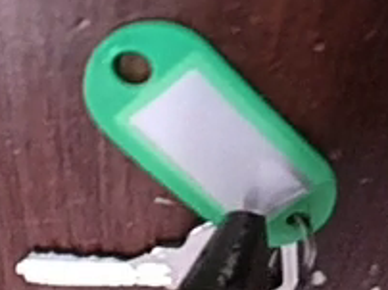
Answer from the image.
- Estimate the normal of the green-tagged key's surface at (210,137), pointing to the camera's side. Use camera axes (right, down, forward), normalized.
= (-0.03, 0.59, -0.81)
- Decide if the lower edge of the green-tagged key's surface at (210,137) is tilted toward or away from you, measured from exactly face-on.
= Away from me
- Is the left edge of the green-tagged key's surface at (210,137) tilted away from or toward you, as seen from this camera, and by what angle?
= 1° away from me
